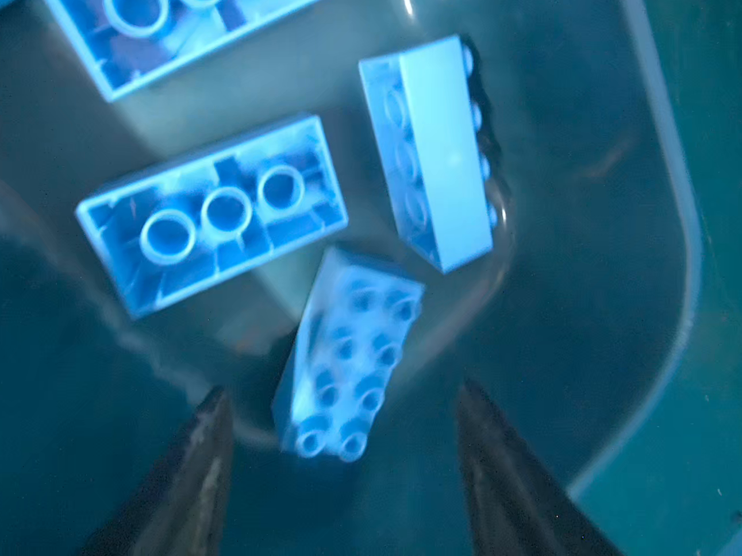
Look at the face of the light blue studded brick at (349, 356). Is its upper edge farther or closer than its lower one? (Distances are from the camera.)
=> Closer.
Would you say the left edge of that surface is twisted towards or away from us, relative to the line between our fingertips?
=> Towards.
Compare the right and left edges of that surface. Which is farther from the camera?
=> Right.
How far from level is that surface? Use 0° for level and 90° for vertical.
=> 0°.
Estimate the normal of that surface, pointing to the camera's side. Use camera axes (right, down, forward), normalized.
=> x=0.38, y=0.40, z=-0.83
